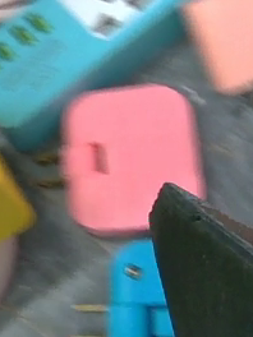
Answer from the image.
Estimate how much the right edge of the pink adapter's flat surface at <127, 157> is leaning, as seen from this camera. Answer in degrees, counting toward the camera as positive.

4

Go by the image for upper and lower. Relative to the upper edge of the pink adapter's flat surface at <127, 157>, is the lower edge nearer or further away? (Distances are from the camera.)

nearer

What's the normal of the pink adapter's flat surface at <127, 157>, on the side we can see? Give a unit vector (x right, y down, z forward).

[-0.07, -0.31, -0.95]

